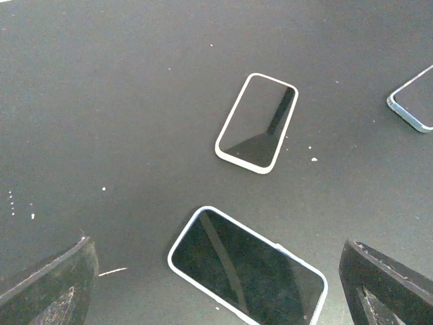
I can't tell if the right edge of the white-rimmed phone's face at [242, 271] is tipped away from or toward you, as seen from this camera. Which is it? Away.
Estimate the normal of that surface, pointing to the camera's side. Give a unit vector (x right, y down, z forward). (0.09, -0.46, -0.88)
